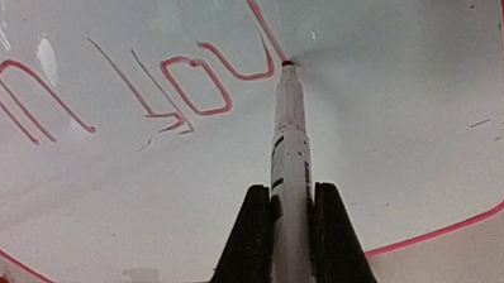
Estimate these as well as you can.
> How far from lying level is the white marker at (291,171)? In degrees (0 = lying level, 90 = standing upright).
39°
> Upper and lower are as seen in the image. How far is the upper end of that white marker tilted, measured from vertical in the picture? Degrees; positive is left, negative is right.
0
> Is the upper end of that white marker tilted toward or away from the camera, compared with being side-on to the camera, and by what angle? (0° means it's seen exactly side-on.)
Away from the camera by 54°
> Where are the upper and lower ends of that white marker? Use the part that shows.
(290,61) and (291,282)
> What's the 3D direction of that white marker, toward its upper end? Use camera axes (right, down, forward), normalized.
[0.08, -0.60, 0.80]
